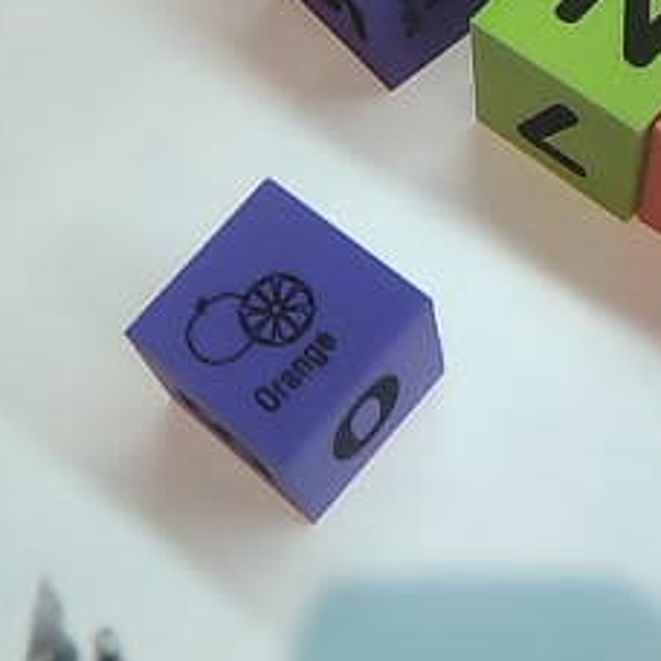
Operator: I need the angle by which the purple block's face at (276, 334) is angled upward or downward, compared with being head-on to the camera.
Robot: 18 degrees up
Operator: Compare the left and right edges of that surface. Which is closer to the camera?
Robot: right
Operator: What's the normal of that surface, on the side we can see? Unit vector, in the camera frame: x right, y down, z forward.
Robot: x=-0.12, y=-0.30, z=-0.95
